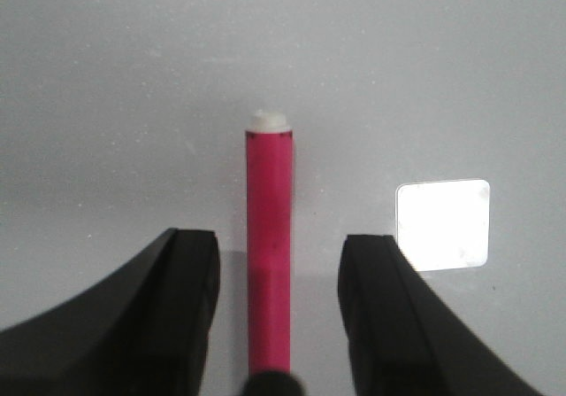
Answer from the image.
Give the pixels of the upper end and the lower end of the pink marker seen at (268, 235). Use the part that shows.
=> (269, 111) and (267, 373)
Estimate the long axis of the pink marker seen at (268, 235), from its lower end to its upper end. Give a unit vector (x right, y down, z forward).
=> [0.01, -0.96, -0.27]
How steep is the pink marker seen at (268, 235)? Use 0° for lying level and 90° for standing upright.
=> 1 deg
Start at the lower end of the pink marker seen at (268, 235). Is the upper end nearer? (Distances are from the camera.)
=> Yes
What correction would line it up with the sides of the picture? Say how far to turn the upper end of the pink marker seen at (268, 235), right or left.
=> 0 deg
